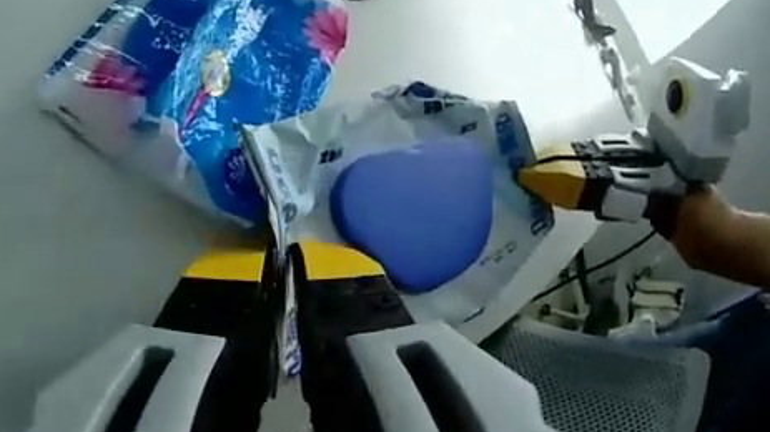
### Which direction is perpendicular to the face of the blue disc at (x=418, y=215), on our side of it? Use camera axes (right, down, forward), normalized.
(0.61, -0.20, -0.76)

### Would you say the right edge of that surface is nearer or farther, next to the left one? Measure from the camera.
farther

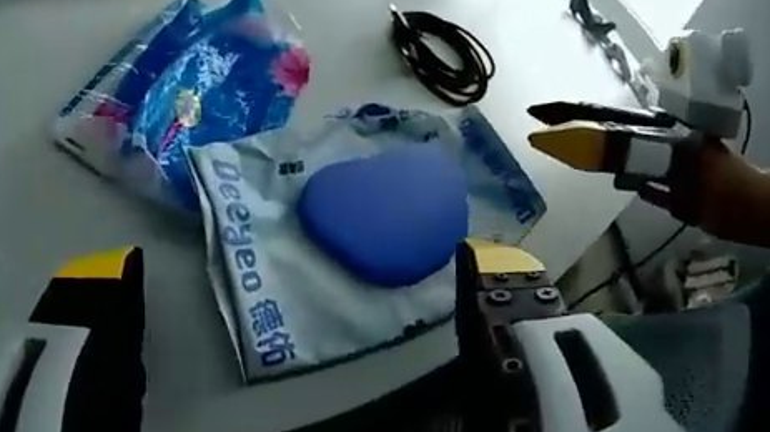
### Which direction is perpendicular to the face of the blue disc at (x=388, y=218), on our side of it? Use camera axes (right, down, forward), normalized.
(0.49, -0.39, -0.78)

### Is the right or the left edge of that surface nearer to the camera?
left

